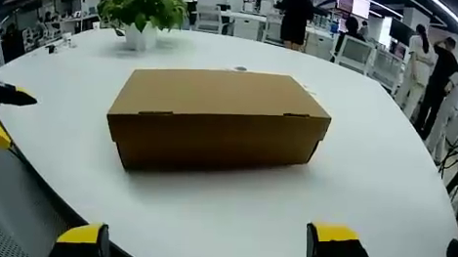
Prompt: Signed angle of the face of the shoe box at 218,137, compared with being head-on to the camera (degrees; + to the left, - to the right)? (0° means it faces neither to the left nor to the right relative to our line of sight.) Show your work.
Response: Normal (right, down, forward): [0.15, 0.61, -0.78]
Result: -9

